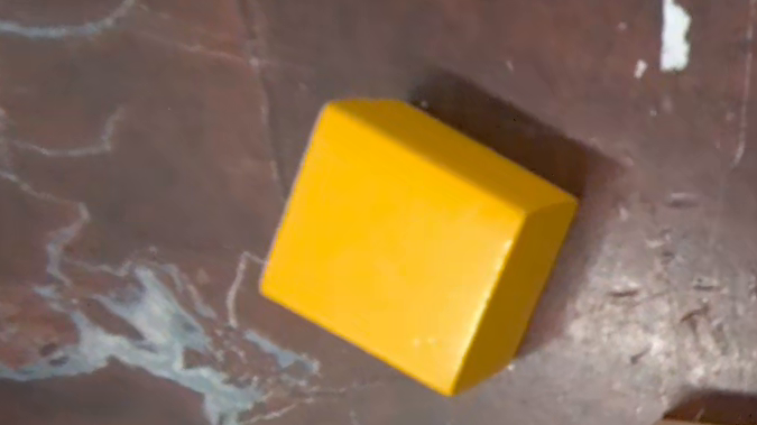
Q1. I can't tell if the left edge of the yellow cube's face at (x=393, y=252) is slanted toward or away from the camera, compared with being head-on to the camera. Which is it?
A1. away from the camera

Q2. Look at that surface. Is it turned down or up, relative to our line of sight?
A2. down

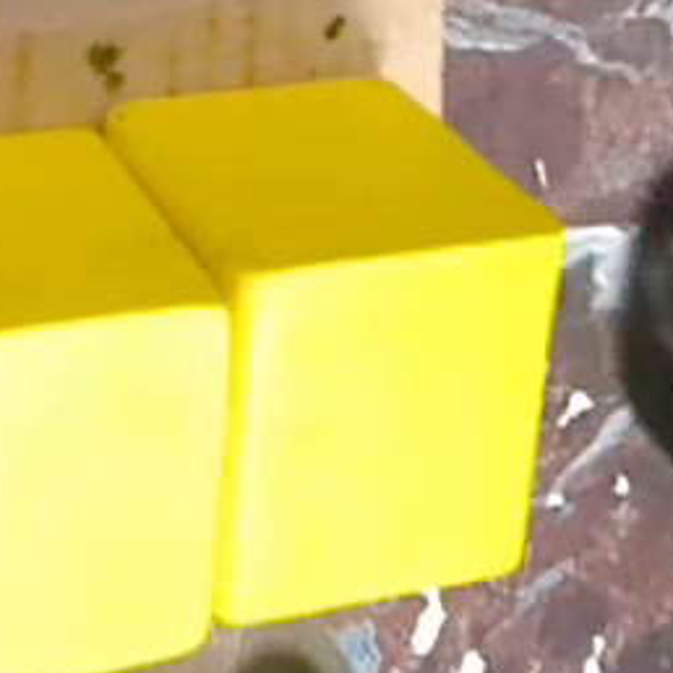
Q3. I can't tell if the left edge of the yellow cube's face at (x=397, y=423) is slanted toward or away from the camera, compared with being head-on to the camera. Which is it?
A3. toward the camera

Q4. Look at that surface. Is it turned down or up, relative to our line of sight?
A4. down

